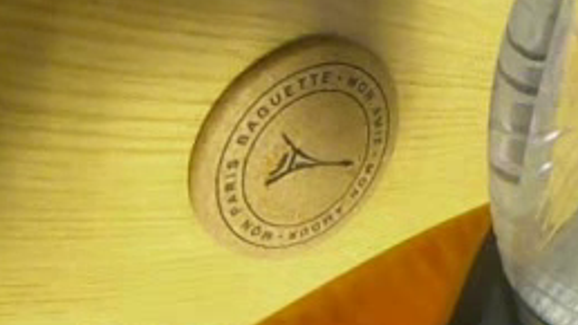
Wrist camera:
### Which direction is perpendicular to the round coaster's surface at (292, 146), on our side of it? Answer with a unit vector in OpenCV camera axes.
(0.66, 0.38, -0.65)

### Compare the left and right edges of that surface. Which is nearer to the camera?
The left edge.

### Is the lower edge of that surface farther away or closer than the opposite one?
Farther away.

